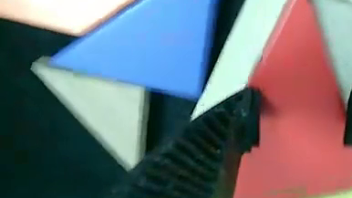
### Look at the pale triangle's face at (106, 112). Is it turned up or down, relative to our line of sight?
Down.

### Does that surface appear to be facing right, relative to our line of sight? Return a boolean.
False

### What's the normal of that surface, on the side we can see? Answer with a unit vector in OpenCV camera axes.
x=-0.29, y=0.50, z=-0.82

